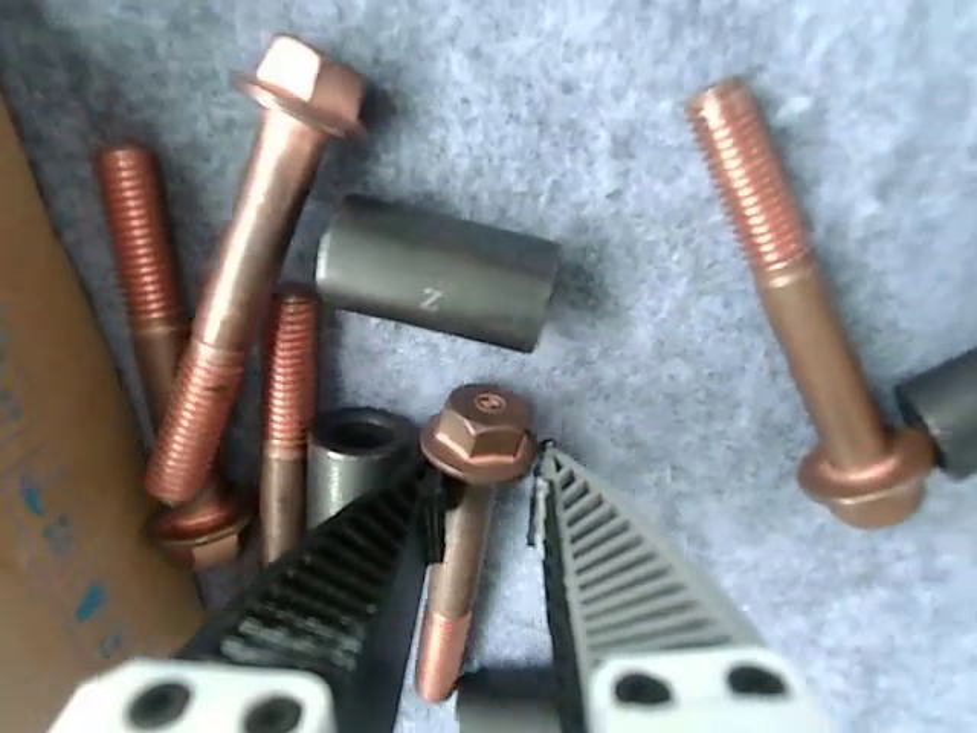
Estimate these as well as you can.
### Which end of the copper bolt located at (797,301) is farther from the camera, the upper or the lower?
Lower

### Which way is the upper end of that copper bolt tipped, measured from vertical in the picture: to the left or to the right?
Left

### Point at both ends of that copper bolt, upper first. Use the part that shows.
(714,85) and (883,526)

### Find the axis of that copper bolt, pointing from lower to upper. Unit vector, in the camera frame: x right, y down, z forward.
[-0.46, -0.85, -0.27]

